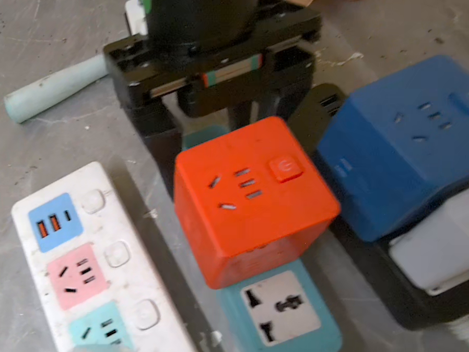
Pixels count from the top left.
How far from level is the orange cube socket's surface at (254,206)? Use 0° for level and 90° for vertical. 1 degree
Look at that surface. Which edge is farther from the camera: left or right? The right edge
